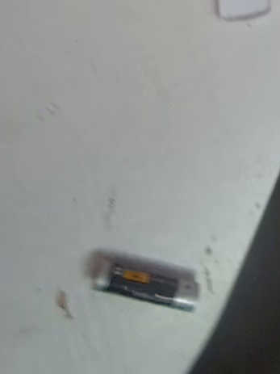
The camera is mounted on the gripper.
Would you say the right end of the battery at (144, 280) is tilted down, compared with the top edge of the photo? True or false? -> True
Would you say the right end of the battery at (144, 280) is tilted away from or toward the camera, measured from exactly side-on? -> Away from the camera
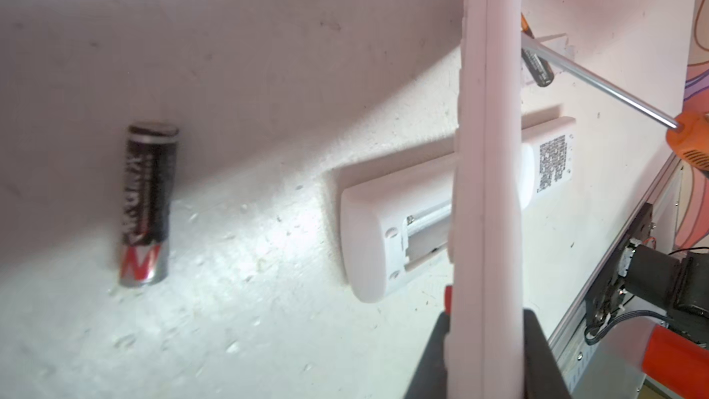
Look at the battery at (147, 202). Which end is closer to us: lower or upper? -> The upper end
